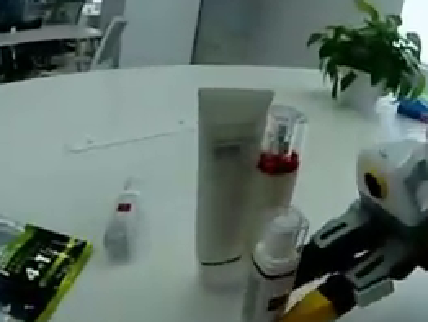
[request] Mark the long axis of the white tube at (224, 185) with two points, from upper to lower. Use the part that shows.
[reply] (235, 86) and (216, 285)
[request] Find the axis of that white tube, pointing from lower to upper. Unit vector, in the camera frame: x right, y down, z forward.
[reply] [0.08, -0.92, -0.39]
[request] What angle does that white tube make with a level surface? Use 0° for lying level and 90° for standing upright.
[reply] 87°.
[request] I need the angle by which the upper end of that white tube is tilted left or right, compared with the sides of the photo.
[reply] Right by 5°.
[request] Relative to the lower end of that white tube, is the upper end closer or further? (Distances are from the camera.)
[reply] Closer.
